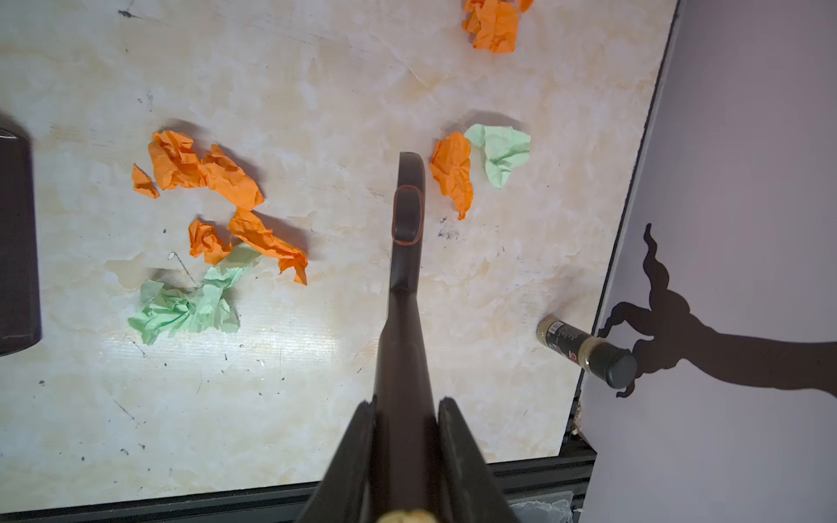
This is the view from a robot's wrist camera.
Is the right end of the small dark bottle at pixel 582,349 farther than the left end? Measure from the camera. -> no
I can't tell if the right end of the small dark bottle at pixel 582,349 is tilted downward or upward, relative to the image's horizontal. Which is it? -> down
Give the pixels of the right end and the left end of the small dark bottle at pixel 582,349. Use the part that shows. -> 634,378 and 538,325
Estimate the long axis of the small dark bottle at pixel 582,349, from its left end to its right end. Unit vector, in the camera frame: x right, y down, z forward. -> [0.35, 0.19, -0.92]
